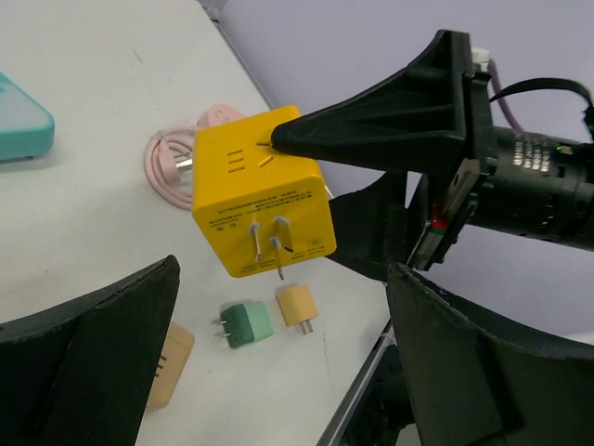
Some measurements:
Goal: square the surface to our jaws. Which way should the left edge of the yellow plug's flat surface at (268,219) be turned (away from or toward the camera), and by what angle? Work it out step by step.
Normal (right, down, forward): [0.15, 0.71, -0.69]
Line between the fingertips: [1.00, 0.01, 0.00]
Result: Turn it away from the camera by 9 degrees
